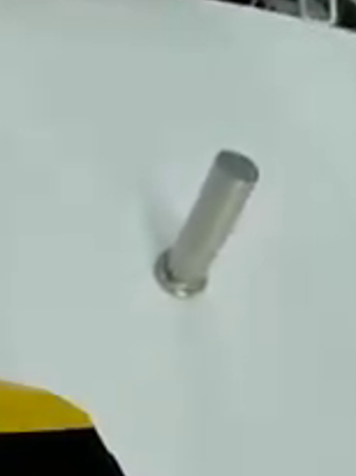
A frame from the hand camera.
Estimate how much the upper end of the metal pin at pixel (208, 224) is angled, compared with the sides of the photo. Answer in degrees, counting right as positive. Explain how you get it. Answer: Ends: upper (243, 155); lower (168, 291)
Result: 29
